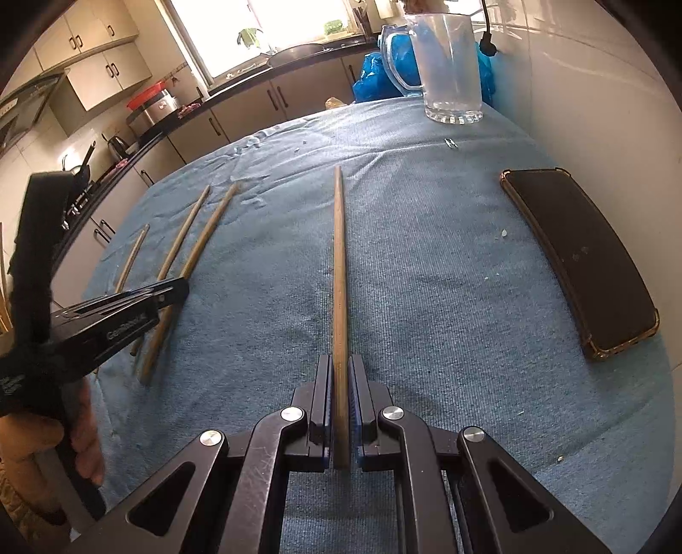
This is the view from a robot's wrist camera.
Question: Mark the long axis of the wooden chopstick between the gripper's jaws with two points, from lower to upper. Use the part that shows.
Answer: (341, 469) and (338, 165)

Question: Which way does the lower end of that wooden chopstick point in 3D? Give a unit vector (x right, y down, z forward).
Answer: x=0.01, y=0.80, z=-0.60

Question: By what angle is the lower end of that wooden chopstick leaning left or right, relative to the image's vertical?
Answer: 1 deg right.

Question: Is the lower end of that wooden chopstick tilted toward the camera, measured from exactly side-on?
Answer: Yes.

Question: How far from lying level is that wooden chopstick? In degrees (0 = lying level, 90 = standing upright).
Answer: 0 deg.

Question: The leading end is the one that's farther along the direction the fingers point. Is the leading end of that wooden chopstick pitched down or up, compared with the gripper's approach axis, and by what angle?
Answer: 42 deg up.

